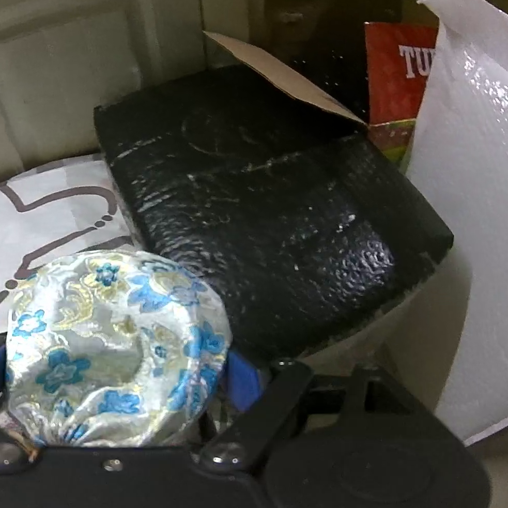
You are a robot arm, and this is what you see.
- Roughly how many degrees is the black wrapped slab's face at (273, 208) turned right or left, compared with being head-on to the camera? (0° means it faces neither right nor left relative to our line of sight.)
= 3° right
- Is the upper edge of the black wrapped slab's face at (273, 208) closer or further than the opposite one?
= further
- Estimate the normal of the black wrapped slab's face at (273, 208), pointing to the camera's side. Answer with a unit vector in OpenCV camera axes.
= (0.01, -0.56, -0.83)
